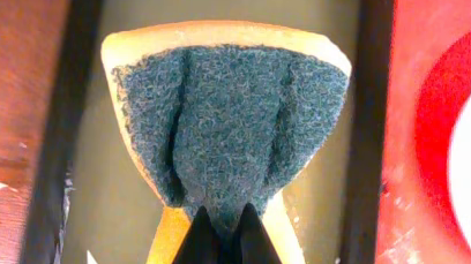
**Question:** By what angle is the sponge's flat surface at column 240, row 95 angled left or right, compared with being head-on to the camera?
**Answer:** Right by 8°

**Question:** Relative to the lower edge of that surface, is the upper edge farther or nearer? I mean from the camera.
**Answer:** Nearer

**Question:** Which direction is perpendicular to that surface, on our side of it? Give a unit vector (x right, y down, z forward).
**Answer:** (0.12, 0.24, -0.96)

